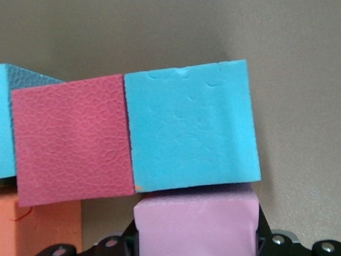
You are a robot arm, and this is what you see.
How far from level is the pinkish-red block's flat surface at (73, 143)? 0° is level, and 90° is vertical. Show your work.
Normal (right, down, forward): [-0.26, -0.03, -0.97]
Up: [-0.25, -0.04, -0.97]
Result: 1 degree
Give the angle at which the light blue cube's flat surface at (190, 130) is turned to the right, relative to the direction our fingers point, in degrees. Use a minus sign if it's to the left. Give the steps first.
Normal (right, down, forward): [-0.25, -0.02, -0.97]
Fingers: [0.17, -0.15, 0.97]
Result: -5
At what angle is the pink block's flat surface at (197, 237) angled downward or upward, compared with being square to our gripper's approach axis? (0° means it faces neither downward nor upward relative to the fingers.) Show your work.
Normal (right, down, forward): [-0.23, -0.01, -0.97]
Fingers: [0.17, -0.15, 0.97]
Result: up by 9 degrees
